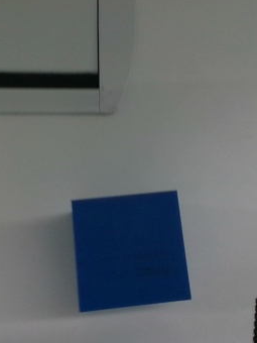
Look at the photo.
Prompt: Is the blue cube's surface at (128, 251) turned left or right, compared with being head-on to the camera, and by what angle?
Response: right by 1 deg

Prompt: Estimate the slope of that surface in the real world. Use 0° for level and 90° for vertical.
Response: 1 deg

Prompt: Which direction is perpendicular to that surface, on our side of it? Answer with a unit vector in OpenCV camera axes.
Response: (0.01, -0.13, -0.99)

